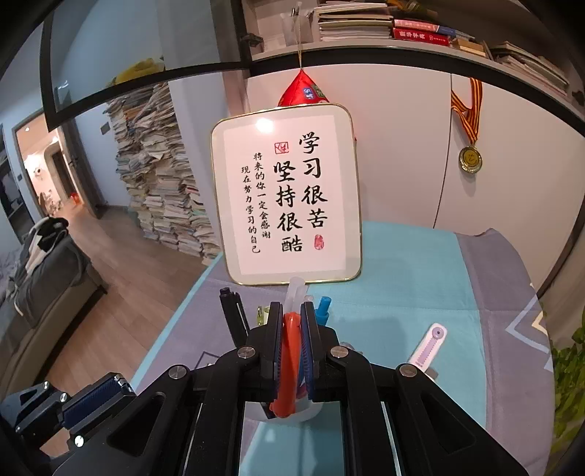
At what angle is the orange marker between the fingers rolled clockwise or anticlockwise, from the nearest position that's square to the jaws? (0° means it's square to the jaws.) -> 5° clockwise
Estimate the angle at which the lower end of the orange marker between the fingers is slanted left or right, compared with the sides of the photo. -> 6° left
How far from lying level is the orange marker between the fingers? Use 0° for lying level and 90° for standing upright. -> 37°
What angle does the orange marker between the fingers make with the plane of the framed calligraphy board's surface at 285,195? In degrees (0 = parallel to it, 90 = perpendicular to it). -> 27°
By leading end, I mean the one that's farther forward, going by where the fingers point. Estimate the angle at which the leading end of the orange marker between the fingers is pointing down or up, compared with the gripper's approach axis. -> 64° up
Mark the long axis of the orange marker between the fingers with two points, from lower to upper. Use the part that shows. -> 284,418 and 295,312
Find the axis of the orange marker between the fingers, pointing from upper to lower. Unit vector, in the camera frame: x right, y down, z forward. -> (-0.09, 0.97, -0.24)
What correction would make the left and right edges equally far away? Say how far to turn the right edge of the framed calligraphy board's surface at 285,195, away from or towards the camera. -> turn it 8° away from the camera
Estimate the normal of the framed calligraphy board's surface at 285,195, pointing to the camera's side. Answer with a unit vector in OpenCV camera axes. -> (-0.11, 0.22, -0.97)
